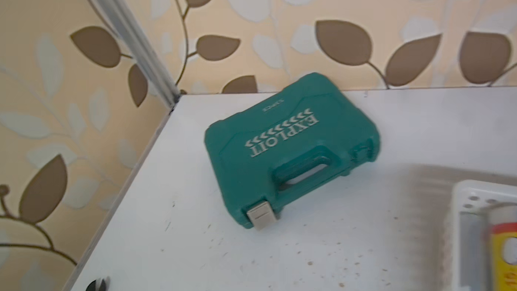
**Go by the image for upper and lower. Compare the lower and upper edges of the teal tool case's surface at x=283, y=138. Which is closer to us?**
Lower

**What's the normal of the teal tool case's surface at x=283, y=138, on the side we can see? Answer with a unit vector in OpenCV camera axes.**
(-0.28, -0.63, -0.72)

